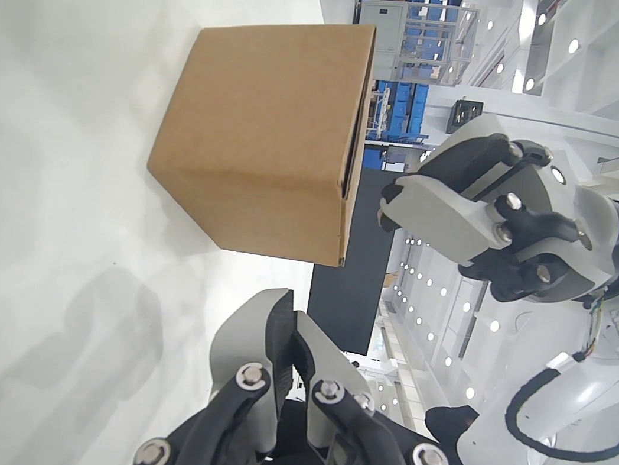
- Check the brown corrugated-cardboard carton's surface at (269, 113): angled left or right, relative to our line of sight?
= left
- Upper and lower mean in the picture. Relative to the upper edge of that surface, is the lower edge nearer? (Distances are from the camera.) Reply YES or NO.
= YES
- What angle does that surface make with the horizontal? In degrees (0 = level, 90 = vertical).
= 88°
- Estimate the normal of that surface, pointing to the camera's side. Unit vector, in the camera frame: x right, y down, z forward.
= (-0.09, -0.44, -0.89)
